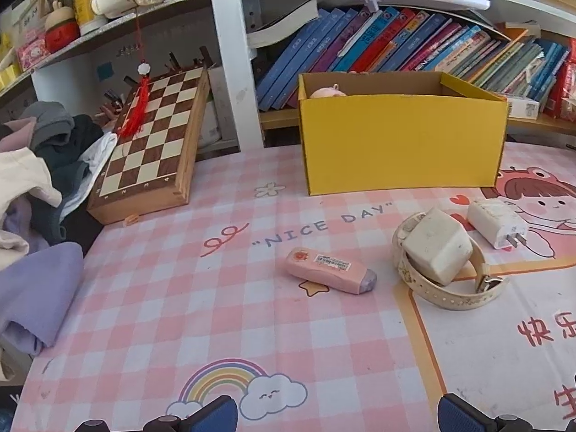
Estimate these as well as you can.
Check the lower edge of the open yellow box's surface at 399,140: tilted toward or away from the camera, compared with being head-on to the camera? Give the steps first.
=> Normal (right, down, forward): (-0.01, 0.56, -0.83)
Result: away
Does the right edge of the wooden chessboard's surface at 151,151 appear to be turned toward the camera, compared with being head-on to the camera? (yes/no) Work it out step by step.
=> Normal (right, down, forward): (-0.14, -0.53, -0.84)
Result: yes
